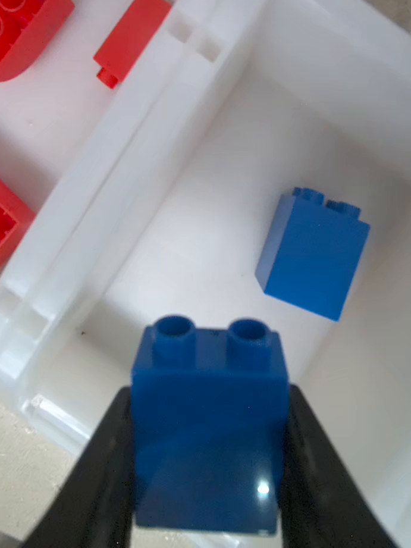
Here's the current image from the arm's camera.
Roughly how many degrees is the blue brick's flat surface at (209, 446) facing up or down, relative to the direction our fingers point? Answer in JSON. {"direction": "up", "degrees": 22}
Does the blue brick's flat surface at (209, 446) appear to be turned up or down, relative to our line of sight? down
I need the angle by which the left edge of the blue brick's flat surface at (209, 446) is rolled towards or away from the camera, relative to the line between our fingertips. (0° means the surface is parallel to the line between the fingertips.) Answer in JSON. {"direction": "none", "degrees": 0}
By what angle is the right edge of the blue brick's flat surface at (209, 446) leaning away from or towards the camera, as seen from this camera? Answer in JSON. {"direction": "none", "degrees": 0}
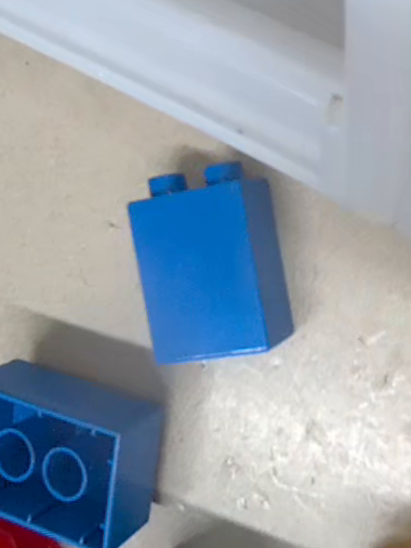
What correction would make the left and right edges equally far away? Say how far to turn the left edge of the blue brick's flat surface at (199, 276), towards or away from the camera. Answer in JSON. {"turn": "towards", "degrees": 29}
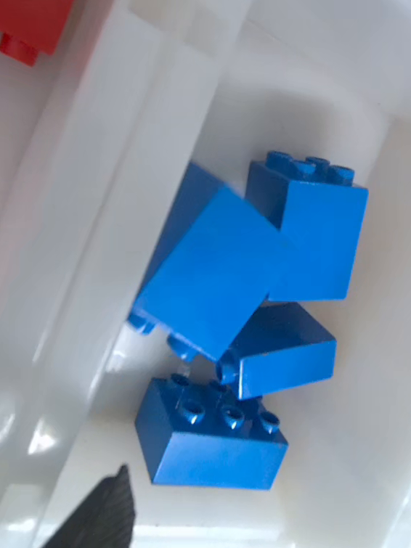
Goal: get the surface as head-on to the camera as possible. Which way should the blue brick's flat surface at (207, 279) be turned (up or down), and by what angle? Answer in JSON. {"turn": "up", "degrees": 22}
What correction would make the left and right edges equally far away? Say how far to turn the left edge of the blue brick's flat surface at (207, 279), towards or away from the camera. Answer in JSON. {"turn": "away", "degrees": 20}
